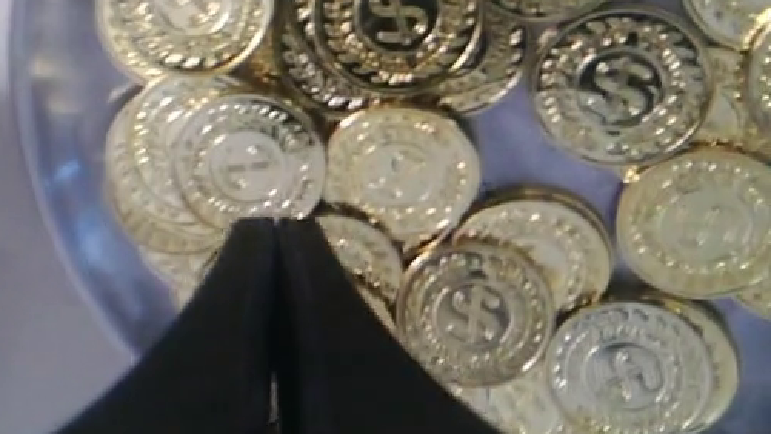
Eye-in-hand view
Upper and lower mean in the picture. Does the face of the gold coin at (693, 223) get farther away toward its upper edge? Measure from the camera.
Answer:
No.
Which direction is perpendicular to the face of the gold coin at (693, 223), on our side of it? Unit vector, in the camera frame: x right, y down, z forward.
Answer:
(-0.05, 0.47, -0.88)
